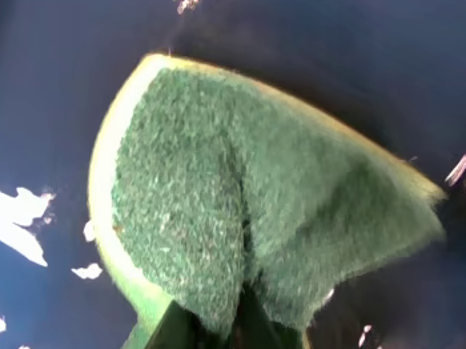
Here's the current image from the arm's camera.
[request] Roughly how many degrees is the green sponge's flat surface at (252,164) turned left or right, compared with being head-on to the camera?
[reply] right by 7 degrees
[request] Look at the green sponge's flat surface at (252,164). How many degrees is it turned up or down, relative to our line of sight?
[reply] down by 2 degrees
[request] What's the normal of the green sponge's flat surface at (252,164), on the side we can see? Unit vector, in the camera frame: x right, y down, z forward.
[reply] x=0.09, y=0.06, z=-0.99
